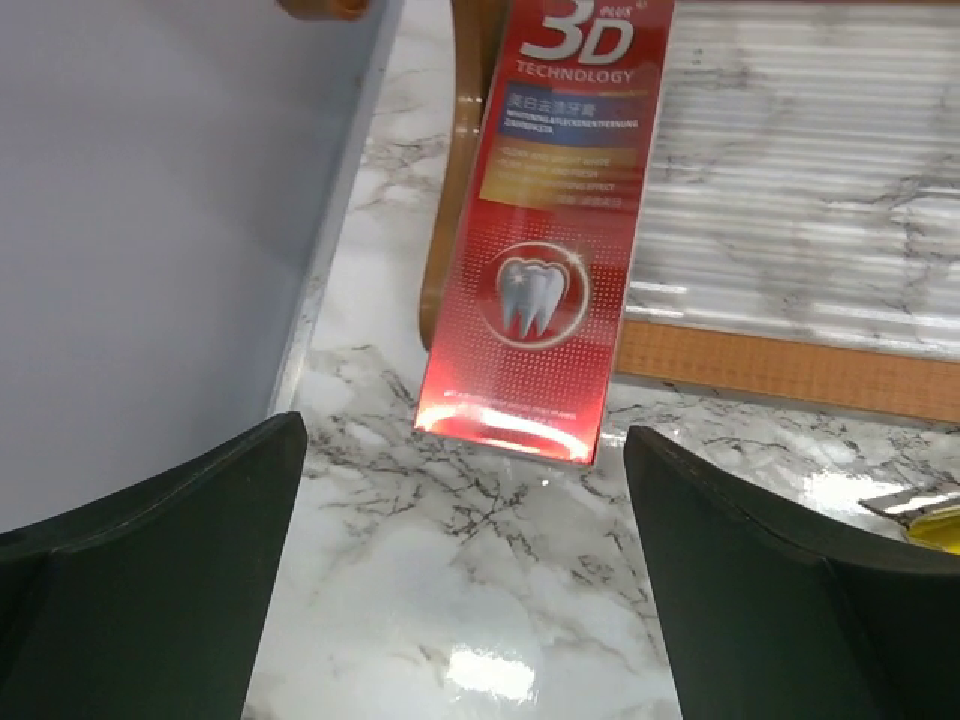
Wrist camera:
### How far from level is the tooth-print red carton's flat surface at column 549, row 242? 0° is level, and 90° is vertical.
2°

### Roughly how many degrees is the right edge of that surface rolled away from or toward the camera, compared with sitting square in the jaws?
10° toward the camera

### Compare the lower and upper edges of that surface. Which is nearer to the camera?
the lower edge

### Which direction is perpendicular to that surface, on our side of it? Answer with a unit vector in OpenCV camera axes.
x=-0.18, y=-0.21, z=-0.96

